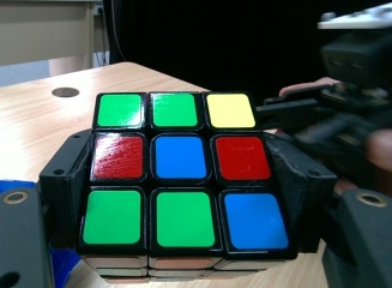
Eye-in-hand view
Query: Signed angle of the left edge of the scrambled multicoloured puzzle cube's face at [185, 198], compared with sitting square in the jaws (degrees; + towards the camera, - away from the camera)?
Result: -1
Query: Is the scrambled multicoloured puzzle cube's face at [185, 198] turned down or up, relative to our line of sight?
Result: Up.
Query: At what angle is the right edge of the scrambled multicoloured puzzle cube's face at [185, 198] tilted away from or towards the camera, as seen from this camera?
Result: 7 degrees away.
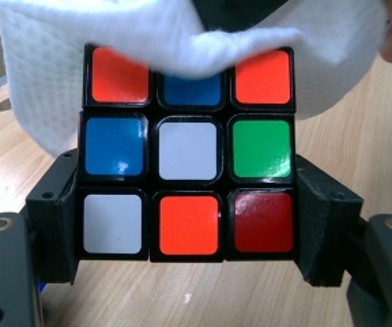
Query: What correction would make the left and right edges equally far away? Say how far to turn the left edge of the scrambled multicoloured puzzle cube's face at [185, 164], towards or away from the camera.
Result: Turn it 7 degrees away from the camera.
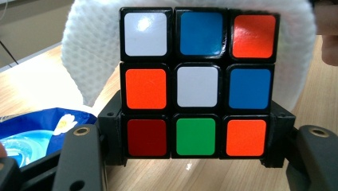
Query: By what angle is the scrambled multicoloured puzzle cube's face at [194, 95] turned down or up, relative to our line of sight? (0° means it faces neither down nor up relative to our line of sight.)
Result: 11 degrees down.
